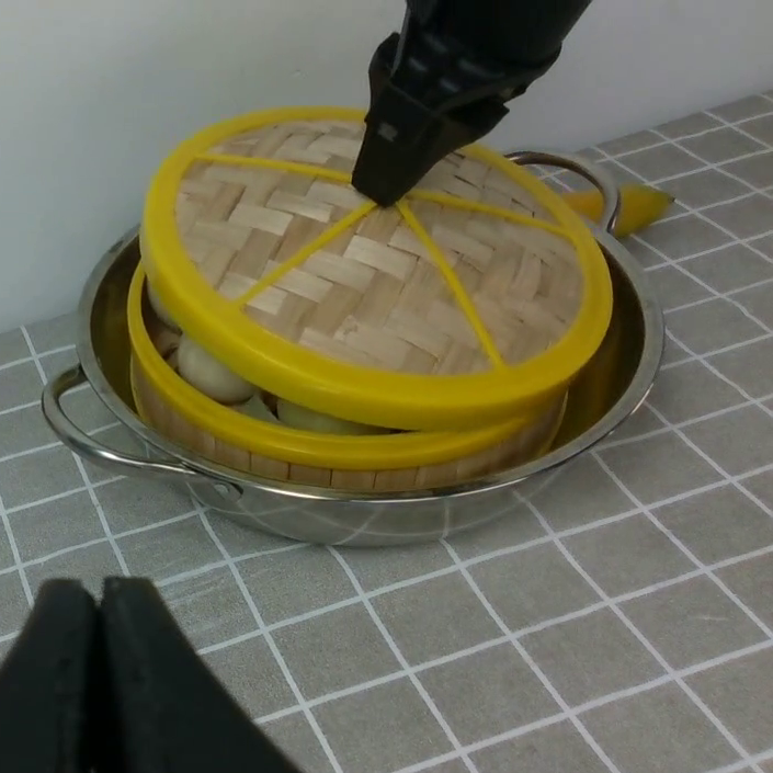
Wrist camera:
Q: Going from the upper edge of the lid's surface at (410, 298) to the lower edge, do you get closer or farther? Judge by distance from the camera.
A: closer
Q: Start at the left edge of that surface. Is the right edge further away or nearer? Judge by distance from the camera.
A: further away
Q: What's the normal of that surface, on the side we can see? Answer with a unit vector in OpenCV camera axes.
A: x=0.22, y=-0.64, z=-0.74
